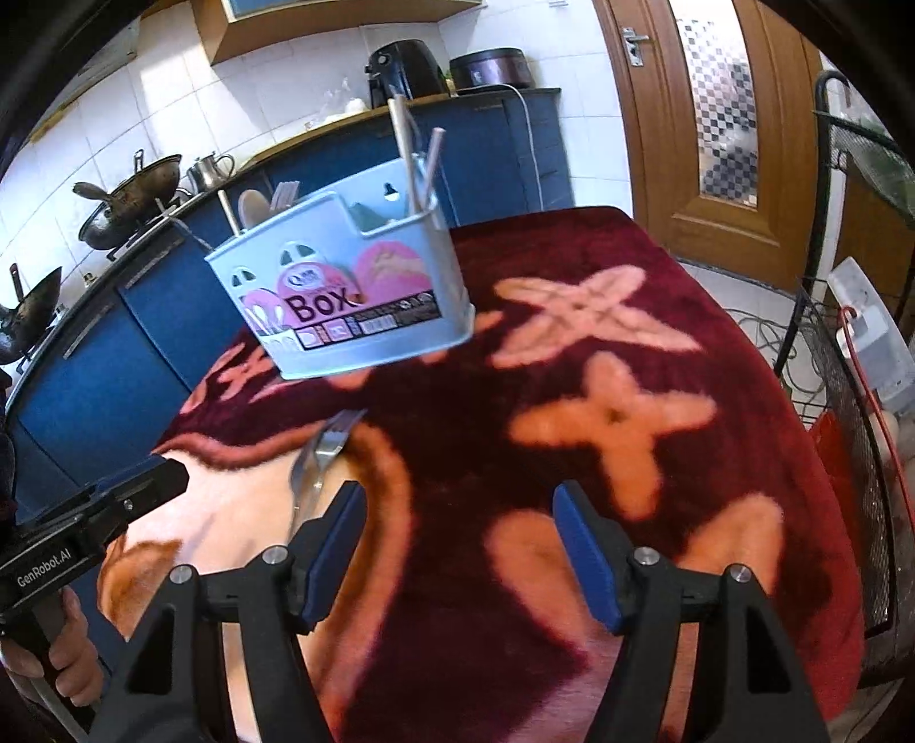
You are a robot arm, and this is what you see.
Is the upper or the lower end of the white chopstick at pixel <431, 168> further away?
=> the lower end
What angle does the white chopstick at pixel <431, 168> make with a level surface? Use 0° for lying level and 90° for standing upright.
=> 53°
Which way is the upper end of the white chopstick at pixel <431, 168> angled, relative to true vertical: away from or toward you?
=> toward me
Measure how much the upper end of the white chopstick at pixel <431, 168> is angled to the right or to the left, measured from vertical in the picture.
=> to the right by 10°
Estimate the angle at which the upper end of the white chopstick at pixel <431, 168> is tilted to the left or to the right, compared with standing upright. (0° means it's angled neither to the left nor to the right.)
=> to the right by 24°
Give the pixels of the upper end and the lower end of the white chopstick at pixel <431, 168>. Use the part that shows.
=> <439, 127> and <424, 210>
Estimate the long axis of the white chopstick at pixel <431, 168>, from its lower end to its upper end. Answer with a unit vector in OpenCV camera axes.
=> x=0.19, y=-0.39, z=-0.90
